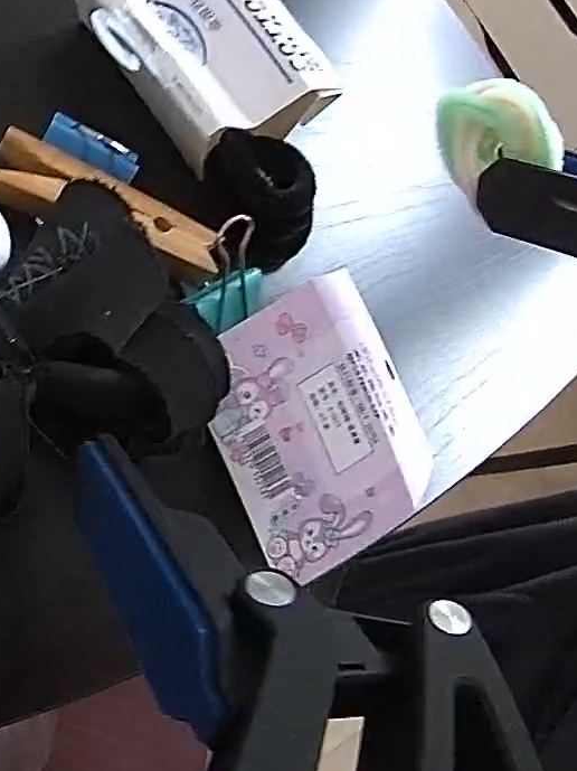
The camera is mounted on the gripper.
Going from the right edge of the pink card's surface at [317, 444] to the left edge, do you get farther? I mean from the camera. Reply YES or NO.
NO

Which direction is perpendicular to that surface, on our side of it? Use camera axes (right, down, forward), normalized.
x=0.23, y=-0.09, z=-0.97

